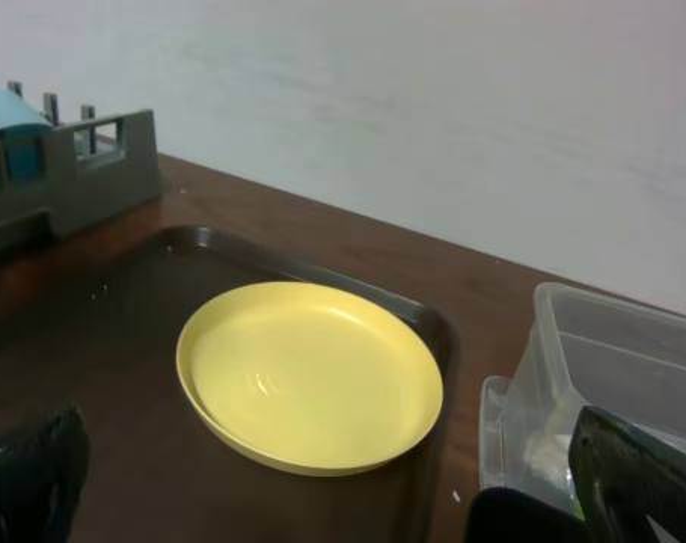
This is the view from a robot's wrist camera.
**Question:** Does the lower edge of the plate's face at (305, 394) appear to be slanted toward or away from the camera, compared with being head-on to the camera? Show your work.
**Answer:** Normal (right, down, forward): x=0.19, y=-0.84, z=-0.51
Result: Toward the camera.

